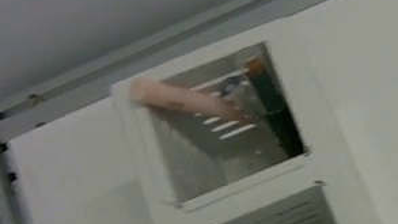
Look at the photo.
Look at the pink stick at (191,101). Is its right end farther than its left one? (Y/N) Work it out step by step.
Ends: right (249,113); left (129,87)
Axis, left to right (right, down, forward): (0.83, 0.15, 0.53)
Result: Y

